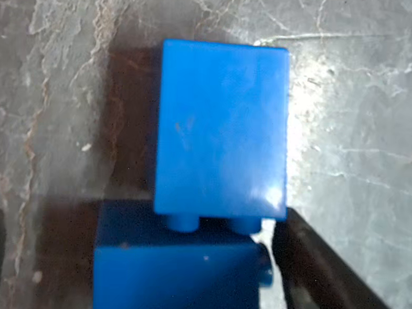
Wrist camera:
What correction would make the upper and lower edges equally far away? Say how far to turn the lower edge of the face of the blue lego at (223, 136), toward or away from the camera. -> Turn it toward the camera by 8°
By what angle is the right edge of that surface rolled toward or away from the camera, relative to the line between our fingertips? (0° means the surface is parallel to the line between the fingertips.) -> Away from the camera by 2°
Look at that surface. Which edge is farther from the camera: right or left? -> The right edge
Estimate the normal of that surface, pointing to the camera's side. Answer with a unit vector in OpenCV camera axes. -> x=0.22, y=0.17, z=-0.96
